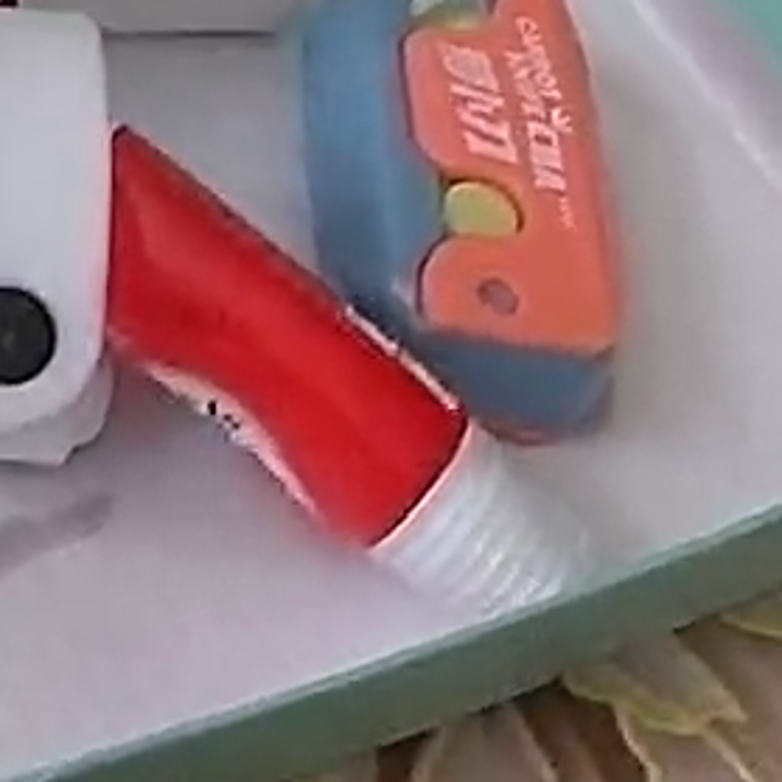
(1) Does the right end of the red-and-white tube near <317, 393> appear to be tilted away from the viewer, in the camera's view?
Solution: yes
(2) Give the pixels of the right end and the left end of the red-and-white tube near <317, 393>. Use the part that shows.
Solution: <552, 613> and <73, 184>
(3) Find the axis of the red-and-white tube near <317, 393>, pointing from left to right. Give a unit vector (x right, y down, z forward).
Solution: [0.74, 0.64, 0.21]
